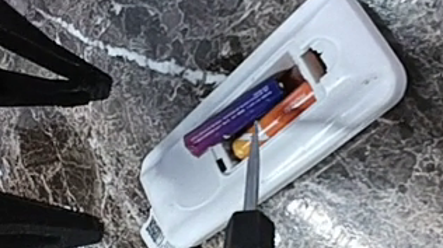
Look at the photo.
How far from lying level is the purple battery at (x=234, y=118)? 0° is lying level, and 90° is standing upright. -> 17 deg
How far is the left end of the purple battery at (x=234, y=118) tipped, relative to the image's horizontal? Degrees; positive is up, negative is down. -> -33
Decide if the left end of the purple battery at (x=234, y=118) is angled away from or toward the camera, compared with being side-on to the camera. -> away
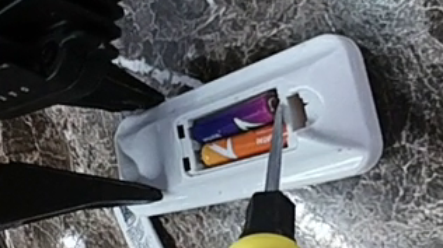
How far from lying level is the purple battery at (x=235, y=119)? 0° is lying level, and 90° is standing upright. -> 1 deg
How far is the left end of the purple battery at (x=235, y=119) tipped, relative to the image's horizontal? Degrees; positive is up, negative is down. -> -20
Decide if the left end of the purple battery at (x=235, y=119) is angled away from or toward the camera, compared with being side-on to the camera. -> away
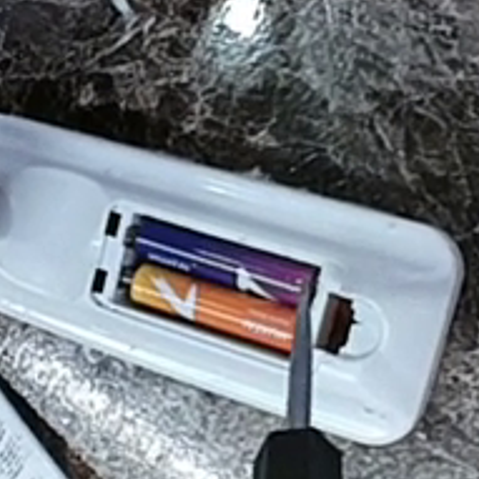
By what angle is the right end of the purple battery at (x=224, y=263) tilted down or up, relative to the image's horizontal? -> 17 deg down
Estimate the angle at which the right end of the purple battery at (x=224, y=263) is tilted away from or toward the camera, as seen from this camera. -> 21 deg toward
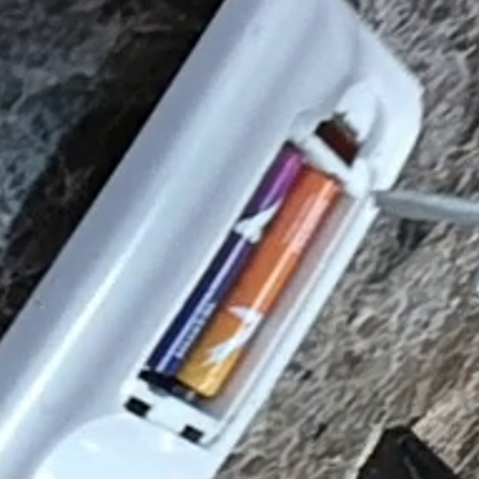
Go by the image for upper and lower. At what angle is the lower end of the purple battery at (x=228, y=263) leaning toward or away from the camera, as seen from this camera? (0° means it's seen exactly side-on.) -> 5 deg toward
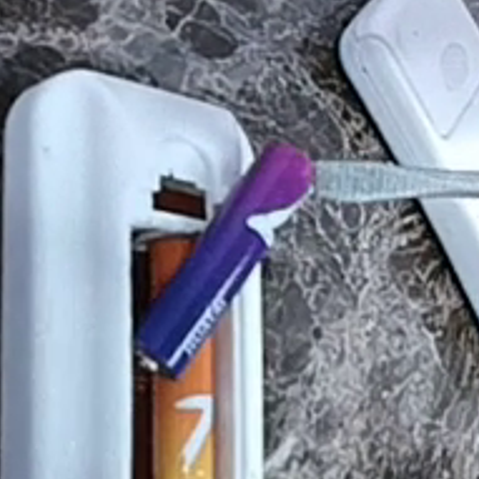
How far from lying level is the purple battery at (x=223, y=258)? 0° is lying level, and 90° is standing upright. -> 18 deg
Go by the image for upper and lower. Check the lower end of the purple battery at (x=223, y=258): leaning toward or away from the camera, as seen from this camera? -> toward
